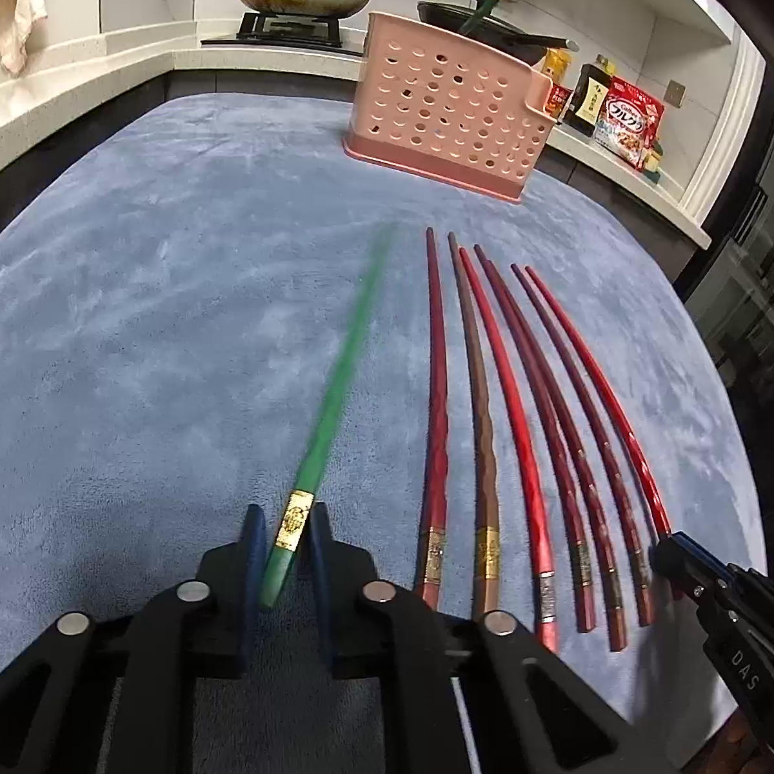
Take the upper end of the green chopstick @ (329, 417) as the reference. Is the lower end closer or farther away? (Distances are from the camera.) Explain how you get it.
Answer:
Ends: lower (262, 608); upper (388, 224)
Axis, upper to lower (right, down, forward): [-0.17, 0.75, -0.64]
Result: Closer.
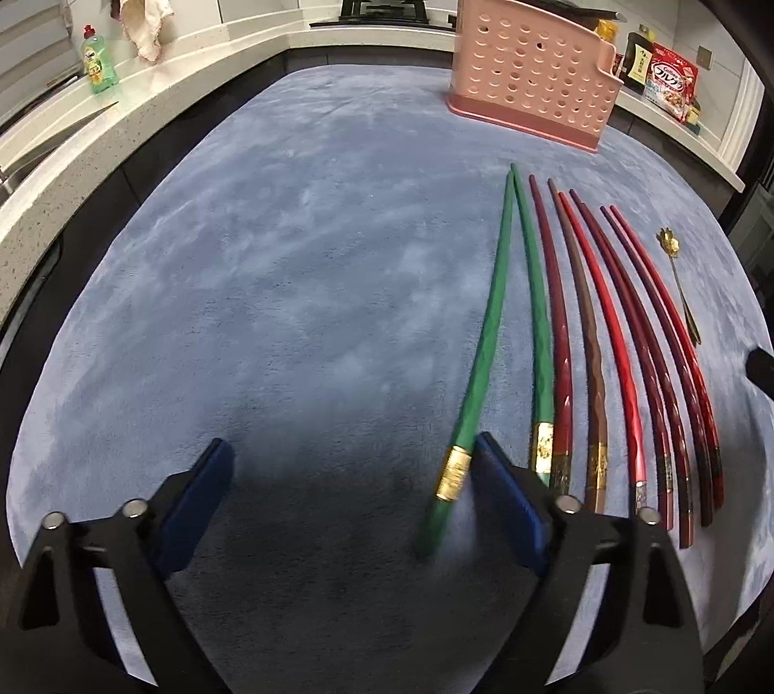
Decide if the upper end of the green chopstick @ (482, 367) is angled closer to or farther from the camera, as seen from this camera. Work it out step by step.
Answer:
Ends: upper (510, 171); lower (421, 556)
Axis, lower to upper (right, down, forward): [0.34, -0.81, 0.47]
Result: Farther.
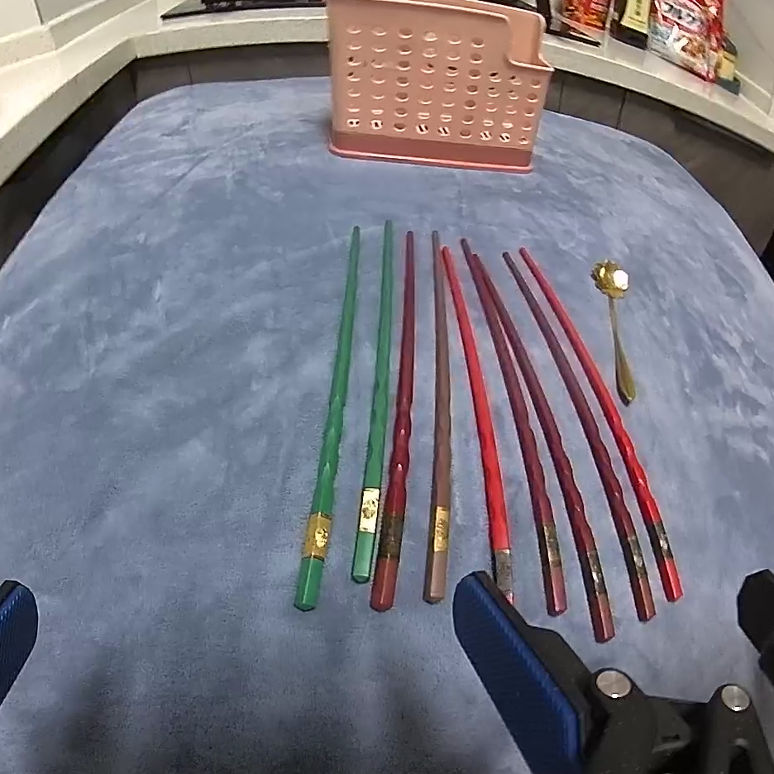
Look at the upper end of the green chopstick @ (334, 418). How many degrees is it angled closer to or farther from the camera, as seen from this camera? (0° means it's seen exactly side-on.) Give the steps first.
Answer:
Ends: upper (357, 226); lower (303, 610)
Axis, lower to upper (right, down, forward): [0.05, -0.77, 0.63]
Result: 41 degrees farther.
